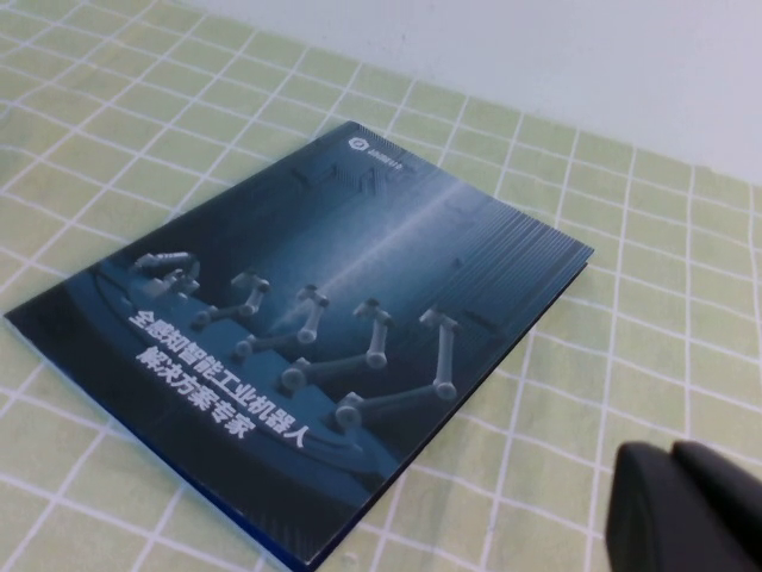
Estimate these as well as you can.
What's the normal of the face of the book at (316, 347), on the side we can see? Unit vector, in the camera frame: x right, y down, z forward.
(0.18, -0.68, -0.71)

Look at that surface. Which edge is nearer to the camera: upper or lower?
Lower

